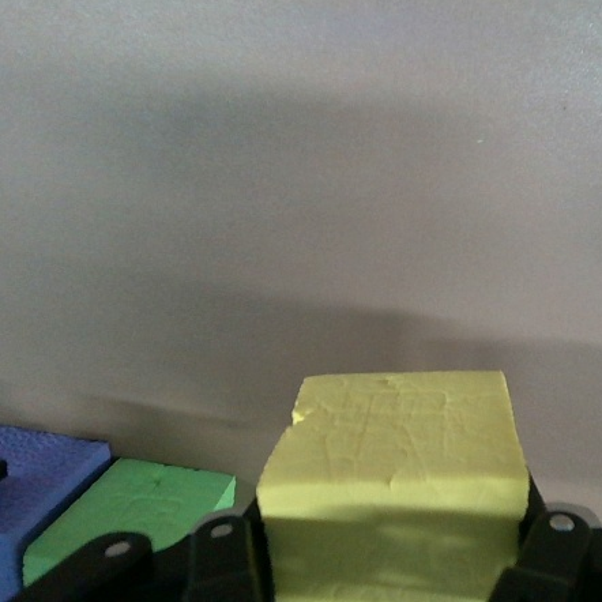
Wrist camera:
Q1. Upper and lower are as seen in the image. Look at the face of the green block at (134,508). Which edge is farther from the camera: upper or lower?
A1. Upper.

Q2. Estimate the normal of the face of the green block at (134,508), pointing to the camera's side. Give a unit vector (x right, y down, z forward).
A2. [0.09, -0.93, -0.35]

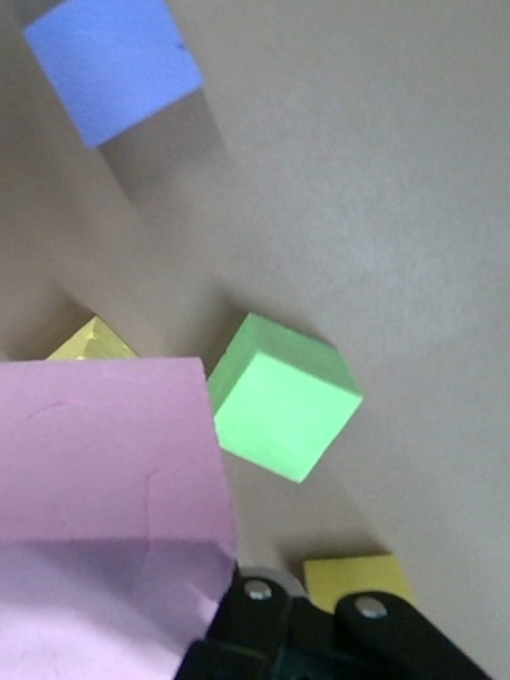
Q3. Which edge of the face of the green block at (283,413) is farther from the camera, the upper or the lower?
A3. Lower.

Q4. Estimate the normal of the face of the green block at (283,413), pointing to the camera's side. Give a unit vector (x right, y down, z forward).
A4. [0.06, 0.39, -0.92]

